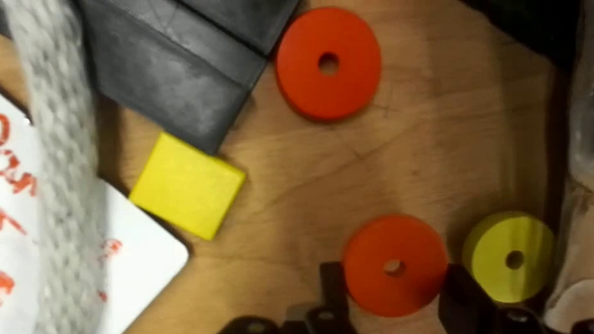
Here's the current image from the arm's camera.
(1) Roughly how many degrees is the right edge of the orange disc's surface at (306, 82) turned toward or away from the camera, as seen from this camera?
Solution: 7 degrees away.
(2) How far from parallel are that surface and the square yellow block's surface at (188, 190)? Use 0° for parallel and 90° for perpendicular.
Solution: 3 degrees.
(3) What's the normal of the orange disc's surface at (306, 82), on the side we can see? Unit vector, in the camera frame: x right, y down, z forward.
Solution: (0.09, 0.11, -0.99)
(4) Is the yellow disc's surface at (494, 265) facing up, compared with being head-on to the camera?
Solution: No.
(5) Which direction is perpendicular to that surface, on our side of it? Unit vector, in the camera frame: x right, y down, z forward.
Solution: (0.05, 0.11, -0.99)
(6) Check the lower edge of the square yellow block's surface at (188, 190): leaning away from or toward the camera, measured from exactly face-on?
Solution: Away.
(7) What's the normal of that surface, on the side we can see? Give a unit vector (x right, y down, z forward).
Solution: (0.05, 0.13, -0.99)
